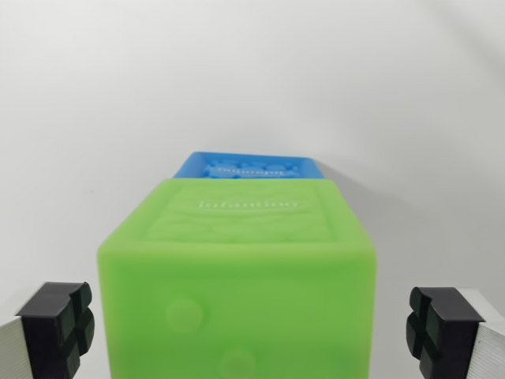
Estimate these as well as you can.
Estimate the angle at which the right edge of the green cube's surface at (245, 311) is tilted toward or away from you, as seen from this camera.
1 degree away from me
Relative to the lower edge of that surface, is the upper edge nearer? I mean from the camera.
yep
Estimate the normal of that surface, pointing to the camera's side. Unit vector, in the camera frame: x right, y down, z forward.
x=0.03, y=0.26, z=-0.97
